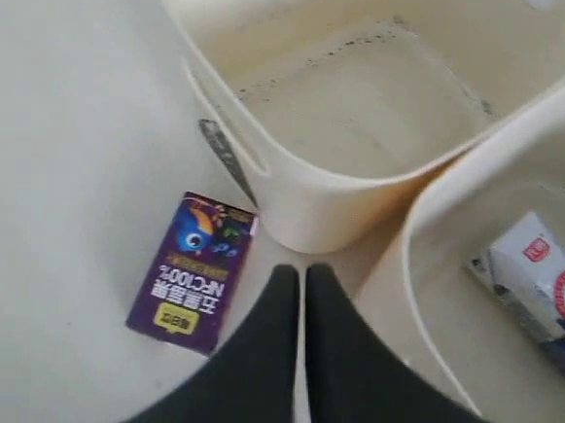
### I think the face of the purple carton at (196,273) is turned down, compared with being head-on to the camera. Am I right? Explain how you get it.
Normal (right, down, forward): [0.07, -0.36, -0.93]
Result: nope

